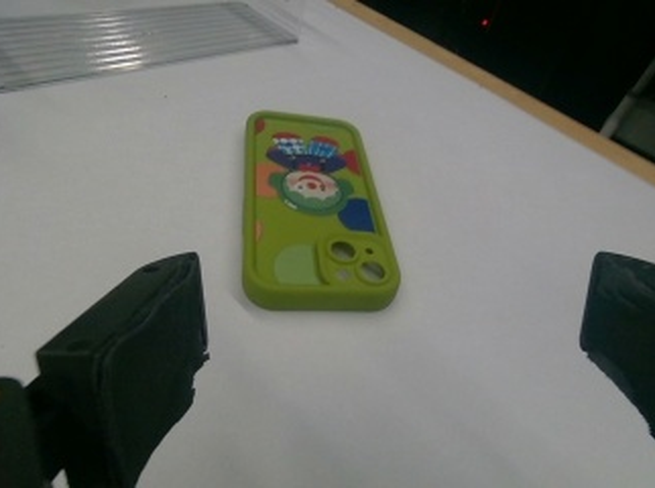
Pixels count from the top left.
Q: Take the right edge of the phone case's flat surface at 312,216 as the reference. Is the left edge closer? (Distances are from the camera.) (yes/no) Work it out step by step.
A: Normal (right, down, forward): [0.17, -0.69, -0.70]
Result: Yes.
